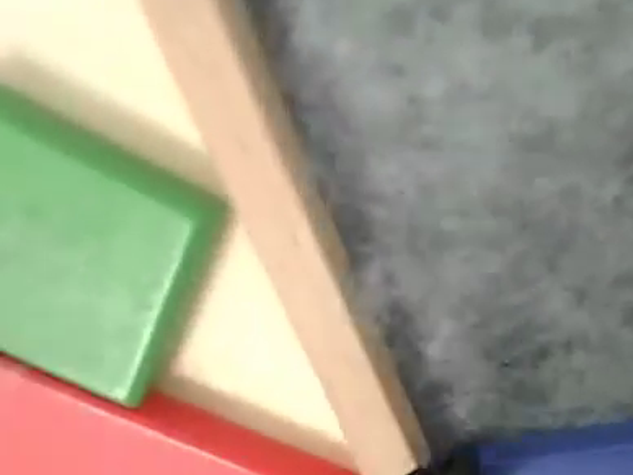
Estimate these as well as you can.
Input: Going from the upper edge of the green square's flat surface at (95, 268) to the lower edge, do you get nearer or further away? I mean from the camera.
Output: Further away
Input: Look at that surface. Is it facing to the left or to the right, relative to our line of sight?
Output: Left
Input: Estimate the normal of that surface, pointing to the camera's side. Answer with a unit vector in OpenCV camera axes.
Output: x=-0.26, y=0.30, z=-0.92
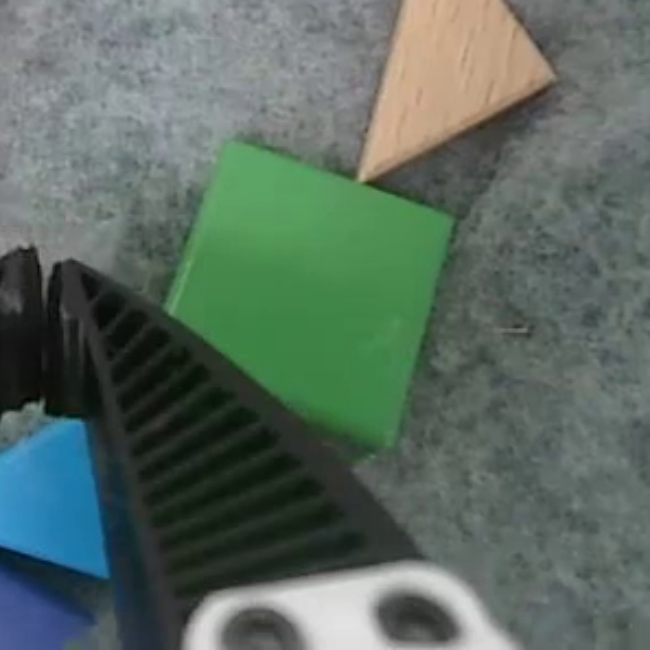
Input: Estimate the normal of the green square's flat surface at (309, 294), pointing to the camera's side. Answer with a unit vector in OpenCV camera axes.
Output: x=0.21, y=-0.05, z=-0.98
